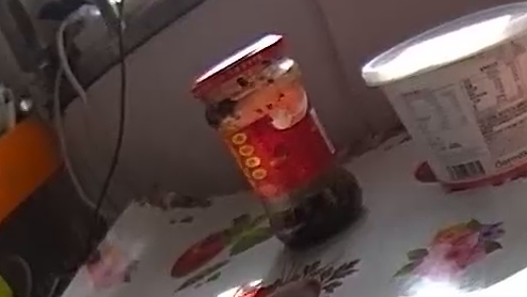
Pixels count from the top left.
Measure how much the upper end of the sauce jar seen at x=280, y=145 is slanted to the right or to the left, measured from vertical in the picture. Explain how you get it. Ends: upper x=232, y=55; lower x=330, y=236
Result: To the left by 28°.
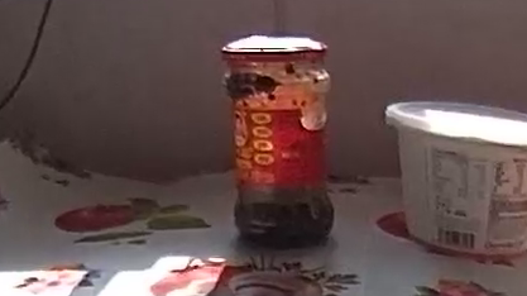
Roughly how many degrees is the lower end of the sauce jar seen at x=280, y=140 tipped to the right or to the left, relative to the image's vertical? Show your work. Ends: lower x=281, y=247; upper x=278, y=35
Result: To the right by 1°.
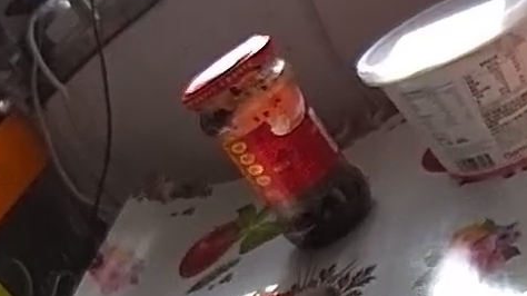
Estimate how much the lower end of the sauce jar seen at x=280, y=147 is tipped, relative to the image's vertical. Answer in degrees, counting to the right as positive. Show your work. Ends: lower x=344, y=235; upper x=218, y=59
Result: 36
